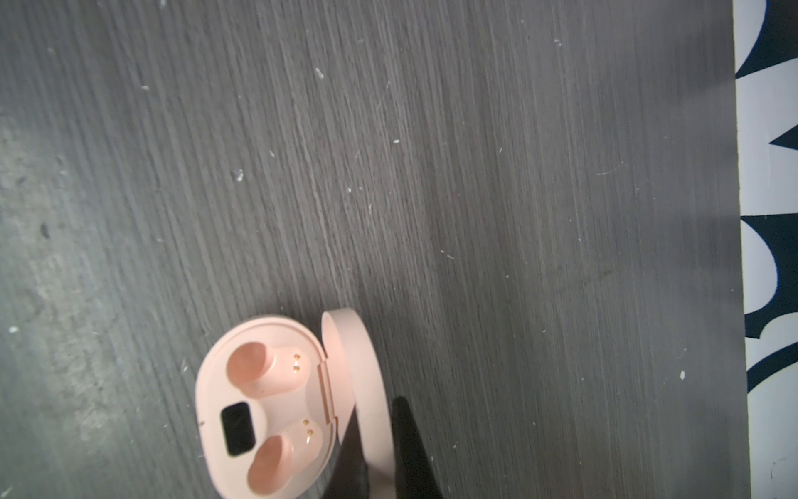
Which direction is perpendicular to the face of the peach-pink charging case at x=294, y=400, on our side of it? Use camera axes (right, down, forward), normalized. (0.53, -0.12, -0.84)
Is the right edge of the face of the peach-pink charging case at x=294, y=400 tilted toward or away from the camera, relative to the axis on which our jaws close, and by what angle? 28° away
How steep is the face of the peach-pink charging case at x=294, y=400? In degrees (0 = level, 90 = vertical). 12°
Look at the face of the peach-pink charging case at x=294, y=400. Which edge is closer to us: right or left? left
